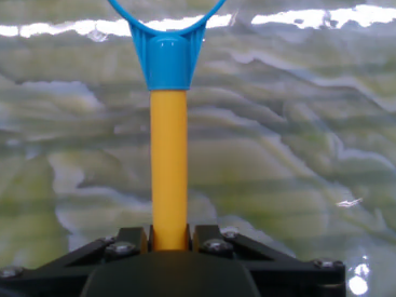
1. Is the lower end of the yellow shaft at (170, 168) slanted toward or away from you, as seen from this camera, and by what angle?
4° away
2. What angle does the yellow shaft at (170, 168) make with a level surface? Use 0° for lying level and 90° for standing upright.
14°
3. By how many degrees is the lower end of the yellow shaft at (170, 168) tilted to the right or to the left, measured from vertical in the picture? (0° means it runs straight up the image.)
1° right
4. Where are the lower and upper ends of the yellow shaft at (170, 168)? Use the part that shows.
(170, 249) and (169, 90)
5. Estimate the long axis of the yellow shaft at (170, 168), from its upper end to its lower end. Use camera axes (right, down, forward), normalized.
(0.01, 1.00, 0.04)
